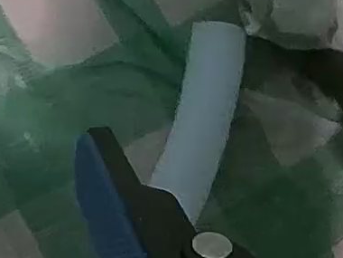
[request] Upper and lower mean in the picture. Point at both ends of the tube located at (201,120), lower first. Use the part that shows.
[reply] (173,216) and (223,22)
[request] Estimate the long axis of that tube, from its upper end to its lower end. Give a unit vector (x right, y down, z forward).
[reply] x=-0.25, y=0.95, z=-0.17
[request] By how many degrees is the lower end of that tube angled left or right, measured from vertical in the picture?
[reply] 14 deg left
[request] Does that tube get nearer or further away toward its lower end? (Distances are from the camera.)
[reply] nearer
